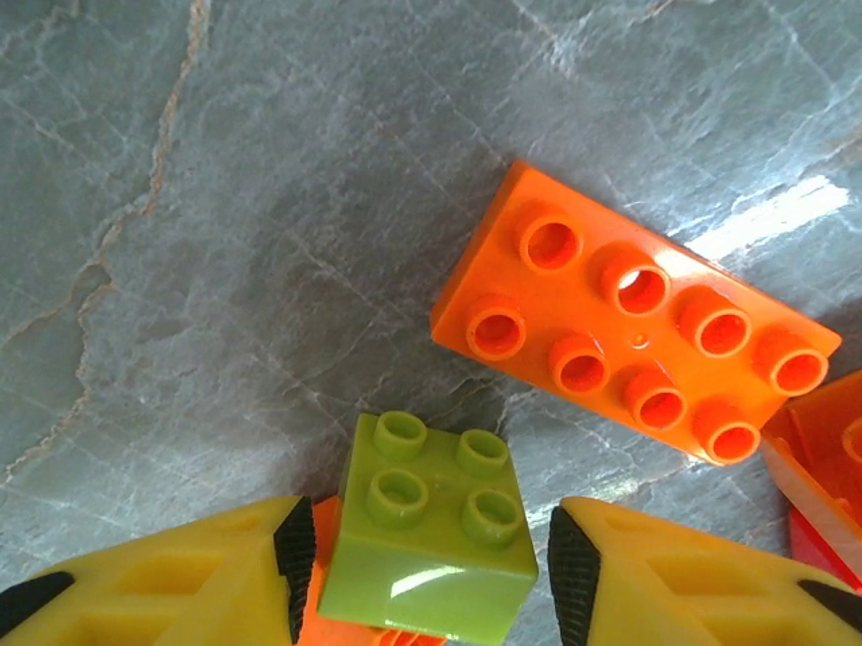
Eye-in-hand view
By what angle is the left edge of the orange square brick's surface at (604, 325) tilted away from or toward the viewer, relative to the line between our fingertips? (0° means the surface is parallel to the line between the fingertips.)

1° toward.

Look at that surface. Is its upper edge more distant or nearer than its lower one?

Nearer.

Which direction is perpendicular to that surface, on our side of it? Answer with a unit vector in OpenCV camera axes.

(0.01, 0.43, -0.90)

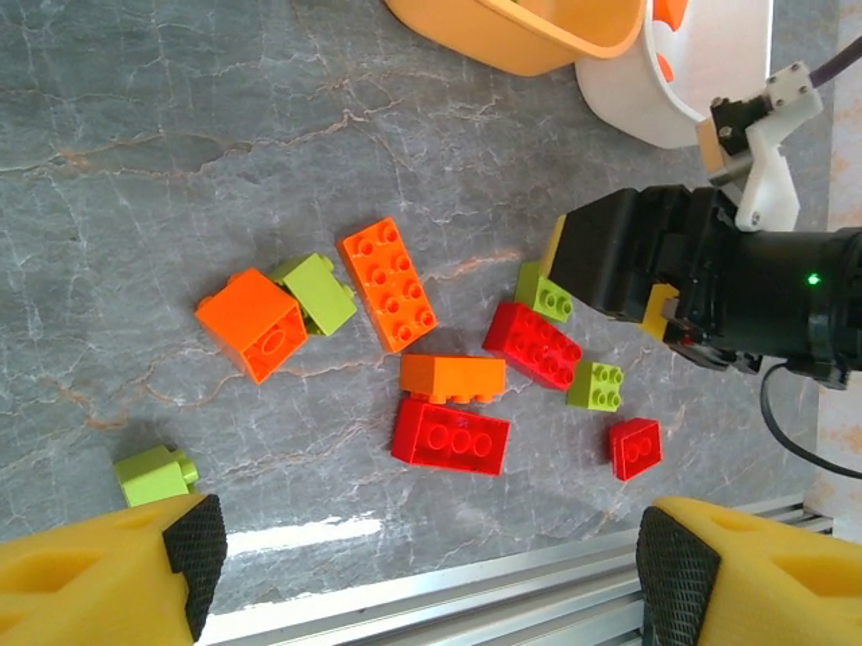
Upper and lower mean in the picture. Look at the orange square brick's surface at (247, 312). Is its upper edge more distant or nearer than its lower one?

More distant.

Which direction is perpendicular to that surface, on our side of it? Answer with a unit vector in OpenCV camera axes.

(0.03, -0.49, -0.87)

